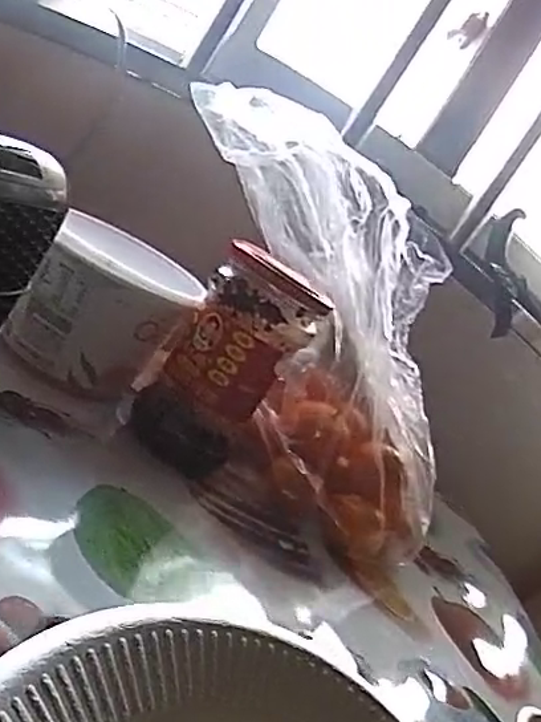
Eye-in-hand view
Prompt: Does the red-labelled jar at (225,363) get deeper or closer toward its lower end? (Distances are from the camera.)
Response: Deeper.

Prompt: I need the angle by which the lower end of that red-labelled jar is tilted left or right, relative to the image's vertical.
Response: 32 degrees left.

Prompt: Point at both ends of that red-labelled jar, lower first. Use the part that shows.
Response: (163,462) and (285,264)

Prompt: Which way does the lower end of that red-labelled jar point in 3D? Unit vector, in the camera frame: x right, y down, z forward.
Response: (-0.54, 0.81, 0.21)

